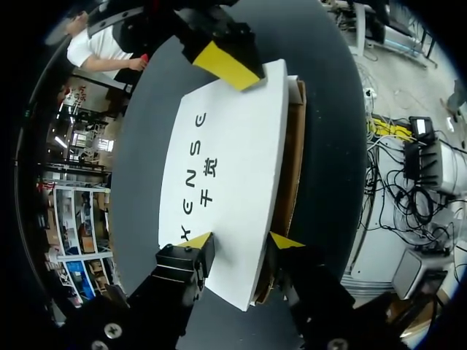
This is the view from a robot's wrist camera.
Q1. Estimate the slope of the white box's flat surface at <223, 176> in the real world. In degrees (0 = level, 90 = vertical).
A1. 5 deg

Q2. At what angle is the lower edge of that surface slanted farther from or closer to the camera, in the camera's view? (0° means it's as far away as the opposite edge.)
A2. closer by 6 deg

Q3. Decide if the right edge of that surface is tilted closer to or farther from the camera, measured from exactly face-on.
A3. closer

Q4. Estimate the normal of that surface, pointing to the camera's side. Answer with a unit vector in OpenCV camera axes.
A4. (-0.60, -0.09, -0.79)

